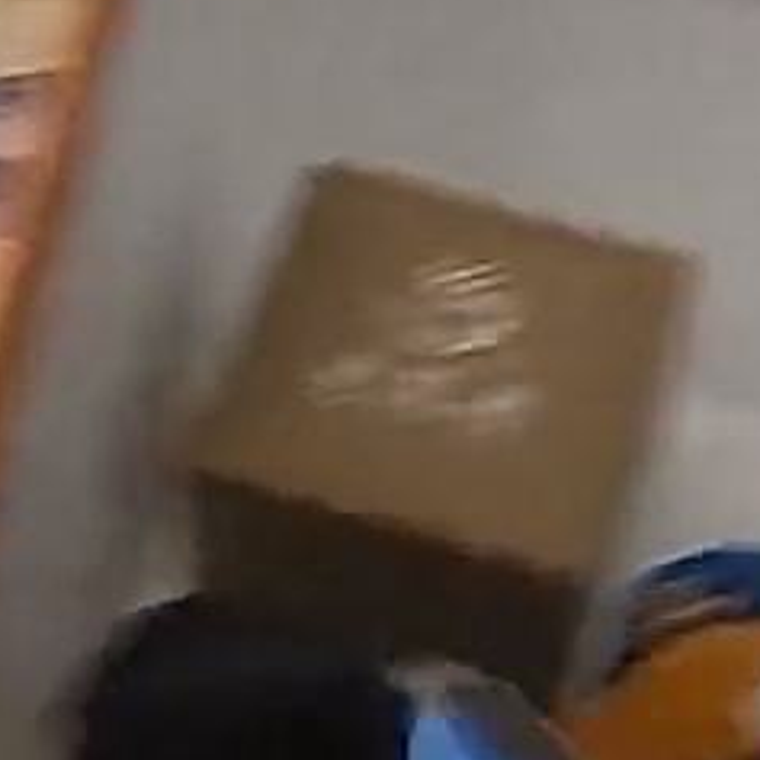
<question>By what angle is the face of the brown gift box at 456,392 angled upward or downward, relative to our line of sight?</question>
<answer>Upward by 35°.</answer>
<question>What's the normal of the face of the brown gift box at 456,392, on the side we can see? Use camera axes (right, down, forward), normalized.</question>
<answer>x=0.06, y=-0.57, z=-0.82</answer>
